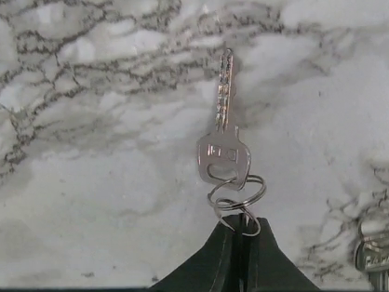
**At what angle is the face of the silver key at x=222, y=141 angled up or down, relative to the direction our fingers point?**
30 deg up

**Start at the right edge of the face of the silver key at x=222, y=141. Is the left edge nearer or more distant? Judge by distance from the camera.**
more distant

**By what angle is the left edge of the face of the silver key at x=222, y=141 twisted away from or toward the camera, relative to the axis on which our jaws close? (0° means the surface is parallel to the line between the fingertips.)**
7 deg away

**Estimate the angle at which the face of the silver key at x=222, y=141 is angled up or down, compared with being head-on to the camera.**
15 deg down

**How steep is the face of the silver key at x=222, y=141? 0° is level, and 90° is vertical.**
8 deg

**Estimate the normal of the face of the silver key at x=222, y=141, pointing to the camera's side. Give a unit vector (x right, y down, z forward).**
x=-0.29, y=0.26, z=-0.92

